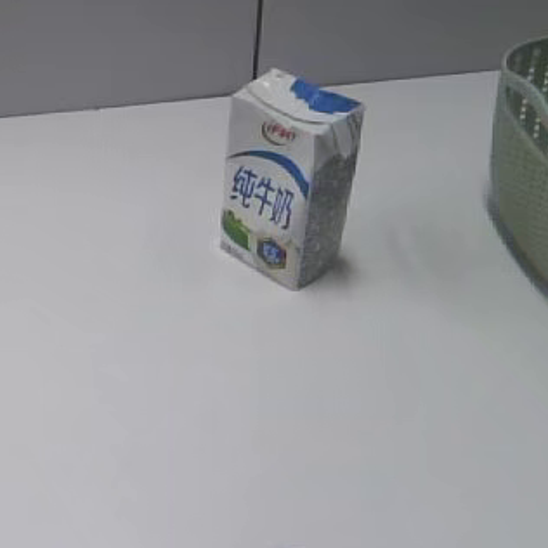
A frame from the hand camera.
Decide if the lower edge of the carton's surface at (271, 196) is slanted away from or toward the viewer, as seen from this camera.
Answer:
Away from the viewer
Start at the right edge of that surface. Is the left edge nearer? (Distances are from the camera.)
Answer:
No
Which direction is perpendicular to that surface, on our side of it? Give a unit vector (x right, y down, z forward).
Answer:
(-0.65, 0.45, -0.61)
